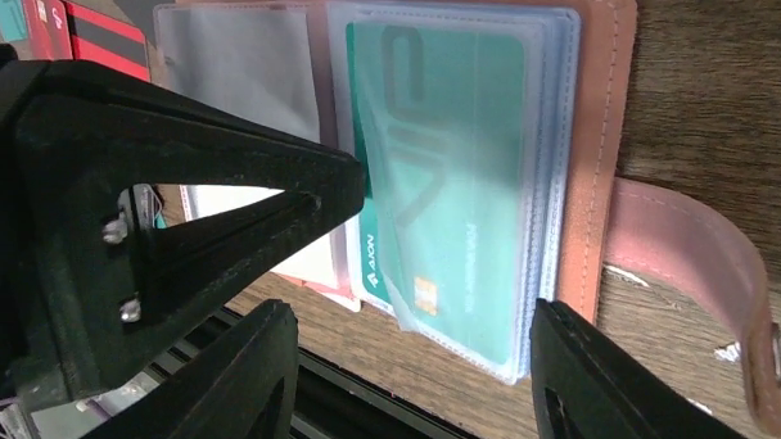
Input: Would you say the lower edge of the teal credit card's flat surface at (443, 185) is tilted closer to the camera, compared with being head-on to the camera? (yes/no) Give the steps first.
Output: Normal (right, down, forward): (-0.60, 0.38, -0.70)
Result: no
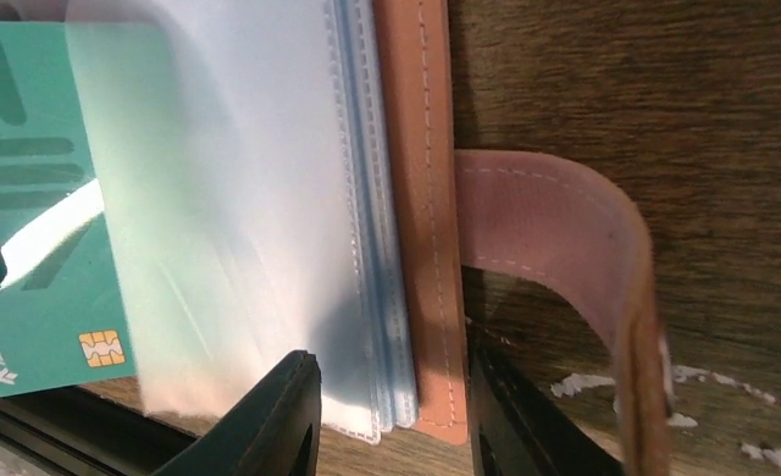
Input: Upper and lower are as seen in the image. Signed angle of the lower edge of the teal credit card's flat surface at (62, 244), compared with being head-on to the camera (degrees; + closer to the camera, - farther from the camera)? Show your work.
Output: Normal (right, down, forward): (0.38, 0.44, -0.81)
Result: -27
